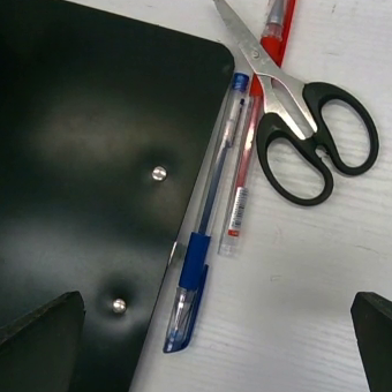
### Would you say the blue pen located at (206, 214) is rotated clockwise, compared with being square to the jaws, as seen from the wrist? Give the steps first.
Ends: upper (239, 72); lower (174, 354)
Axis, lower to upper (right, down, forward): (0.22, -0.97, 0.03)
Fingers: (0.03, -0.69, 0.73)
Result: Yes

